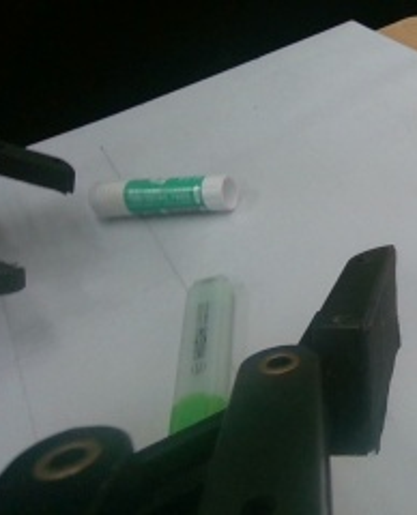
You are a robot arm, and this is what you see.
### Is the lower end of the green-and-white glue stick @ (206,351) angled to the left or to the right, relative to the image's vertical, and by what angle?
5 deg left

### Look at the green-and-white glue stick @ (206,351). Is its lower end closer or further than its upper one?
closer

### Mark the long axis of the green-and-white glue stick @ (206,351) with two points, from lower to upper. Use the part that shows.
(198,431) and (213,276)

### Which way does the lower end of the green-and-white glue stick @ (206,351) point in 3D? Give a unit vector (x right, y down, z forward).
[-0.07, 0.71, -0.70]

